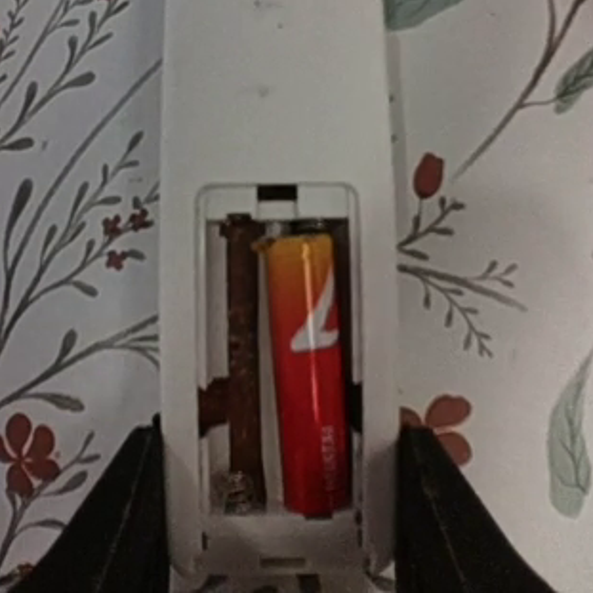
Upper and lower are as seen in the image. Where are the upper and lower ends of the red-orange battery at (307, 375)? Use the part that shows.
(294, 235) and (321, 516)
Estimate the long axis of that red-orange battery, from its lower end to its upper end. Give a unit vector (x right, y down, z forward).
(-0.09, -0.99, -0.09)
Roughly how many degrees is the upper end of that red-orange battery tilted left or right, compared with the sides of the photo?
5 degrees left.
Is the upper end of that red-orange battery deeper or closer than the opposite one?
Closer.
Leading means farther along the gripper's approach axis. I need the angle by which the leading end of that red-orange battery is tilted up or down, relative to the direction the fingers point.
55 degrees up.
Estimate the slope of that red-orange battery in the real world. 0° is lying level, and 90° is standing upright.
6 degrees.
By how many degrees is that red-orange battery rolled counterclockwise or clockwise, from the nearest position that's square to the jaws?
6 degrees counterclockwise.
